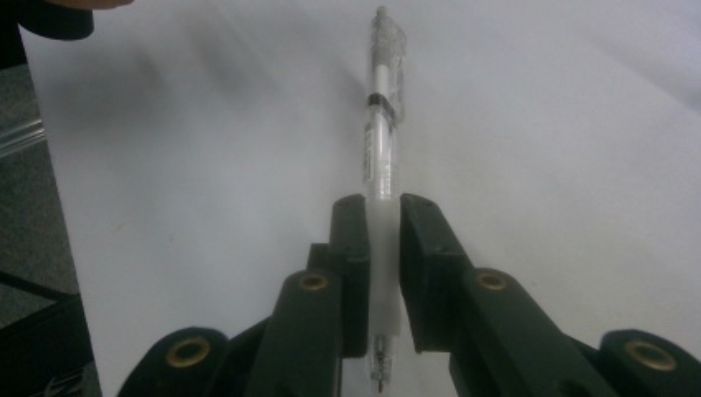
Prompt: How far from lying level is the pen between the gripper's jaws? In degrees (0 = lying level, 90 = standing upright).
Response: 6 degrees

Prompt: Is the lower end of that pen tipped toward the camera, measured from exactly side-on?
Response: yes

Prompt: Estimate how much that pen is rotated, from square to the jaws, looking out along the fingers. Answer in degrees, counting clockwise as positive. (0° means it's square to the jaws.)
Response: 3

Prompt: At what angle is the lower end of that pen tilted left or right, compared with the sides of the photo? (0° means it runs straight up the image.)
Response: 0 degrees

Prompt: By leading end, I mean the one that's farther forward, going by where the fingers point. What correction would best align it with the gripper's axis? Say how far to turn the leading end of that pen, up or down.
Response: turn it down by 48 degrees

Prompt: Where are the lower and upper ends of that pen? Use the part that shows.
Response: [382, 395] and [382, 7]

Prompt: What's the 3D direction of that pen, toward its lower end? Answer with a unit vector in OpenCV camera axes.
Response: x=-0.04, y=0.92, z=-0.40

